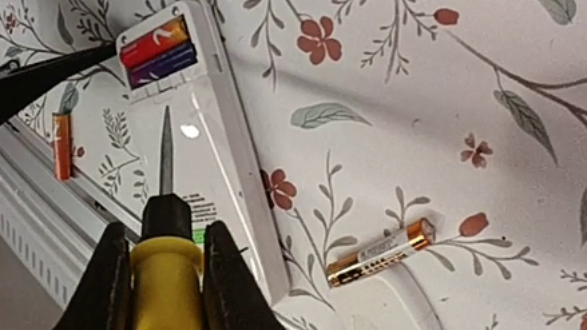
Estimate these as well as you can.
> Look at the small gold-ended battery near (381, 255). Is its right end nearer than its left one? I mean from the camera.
yep
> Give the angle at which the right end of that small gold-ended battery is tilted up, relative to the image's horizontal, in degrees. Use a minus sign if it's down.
26
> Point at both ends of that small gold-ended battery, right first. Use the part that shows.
(434, 228) and (327, 279)
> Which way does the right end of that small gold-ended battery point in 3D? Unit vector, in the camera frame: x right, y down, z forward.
x=0.67, y=-0.46, z=-0.58
